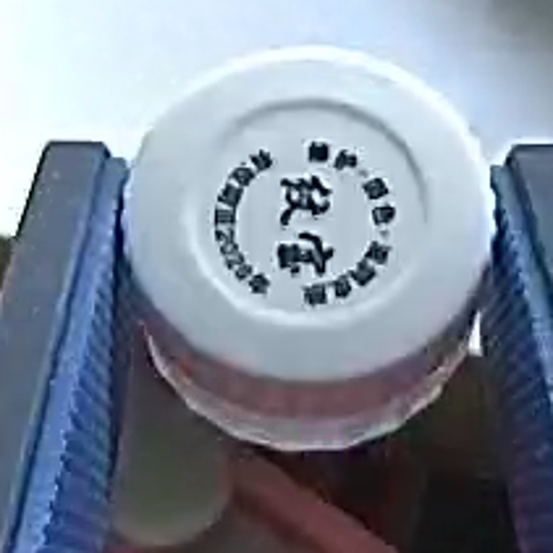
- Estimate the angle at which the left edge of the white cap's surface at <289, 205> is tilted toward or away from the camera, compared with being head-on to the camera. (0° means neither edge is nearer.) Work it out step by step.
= Normal (right, down, forward): (-0.02, -0.31, -0.95)
Result: Away by 1 degree.
